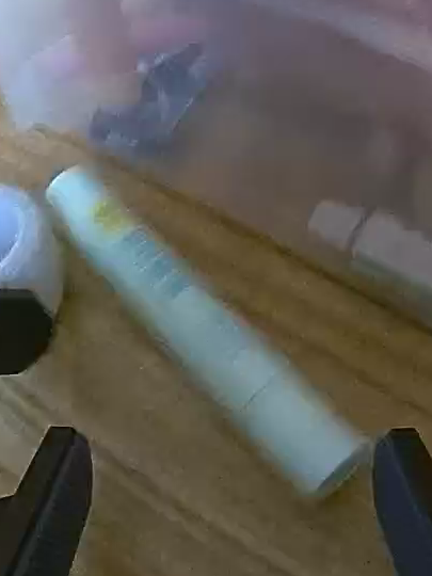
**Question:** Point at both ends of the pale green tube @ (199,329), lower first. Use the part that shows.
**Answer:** (345,478) and (55,178)

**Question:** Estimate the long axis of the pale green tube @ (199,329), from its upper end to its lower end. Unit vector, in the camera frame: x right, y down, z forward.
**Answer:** x=0.62, y=0.59, z=-0.51

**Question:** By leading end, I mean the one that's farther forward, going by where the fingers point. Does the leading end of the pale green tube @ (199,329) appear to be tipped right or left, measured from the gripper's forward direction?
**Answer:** left

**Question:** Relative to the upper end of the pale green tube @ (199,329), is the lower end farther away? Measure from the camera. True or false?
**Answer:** false

